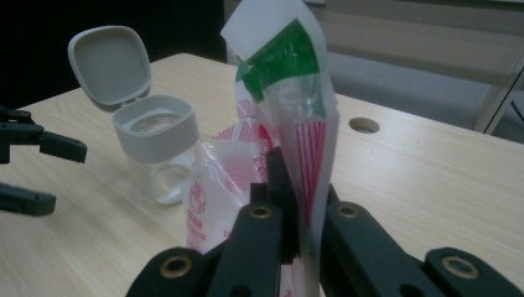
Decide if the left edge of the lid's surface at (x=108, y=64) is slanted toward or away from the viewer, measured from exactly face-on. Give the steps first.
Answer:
Normal (right, down, forward): x=0.82, y=0.34, z=-0.47
Result: toward
